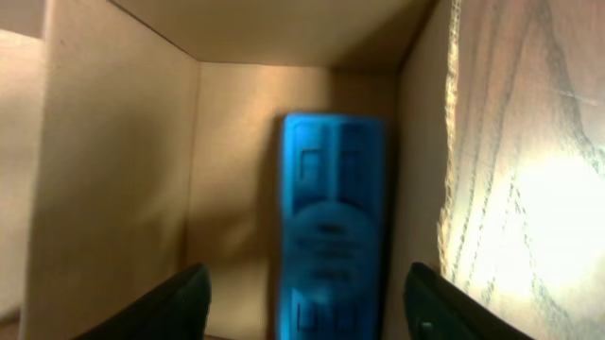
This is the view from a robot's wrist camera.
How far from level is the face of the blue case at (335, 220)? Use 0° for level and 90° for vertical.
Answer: 2°
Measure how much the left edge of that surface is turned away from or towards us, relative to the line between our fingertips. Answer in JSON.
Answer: {"direction": "away", "degrees": 6}
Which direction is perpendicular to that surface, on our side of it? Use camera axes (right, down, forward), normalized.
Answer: [-0.11, 0.01, -0.99]
